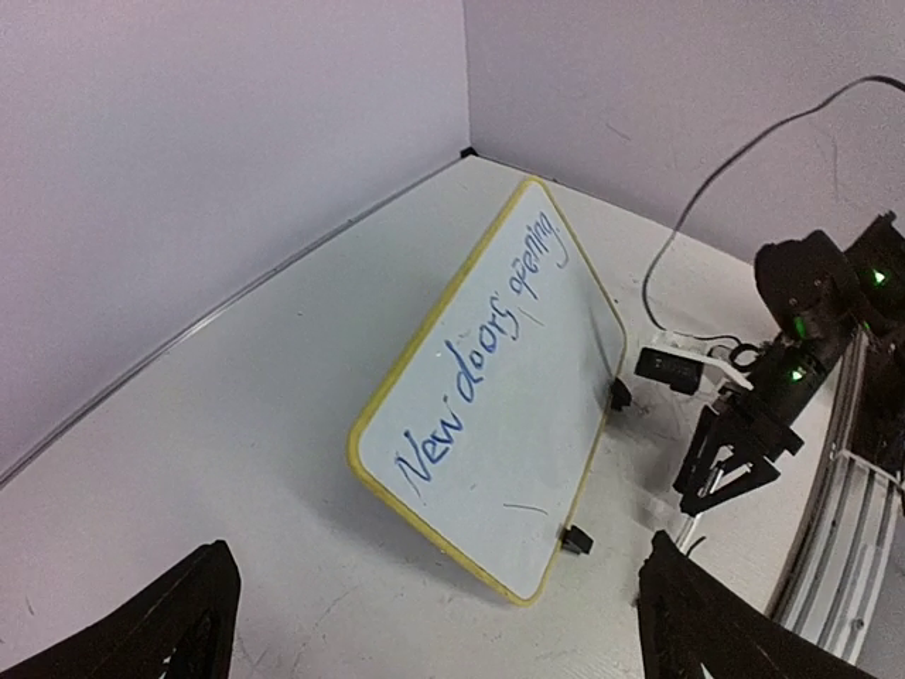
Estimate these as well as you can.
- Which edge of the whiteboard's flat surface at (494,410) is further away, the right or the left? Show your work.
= Normal (right, down, forward): (0.71, -0.13, -0.69)
Result: Right.
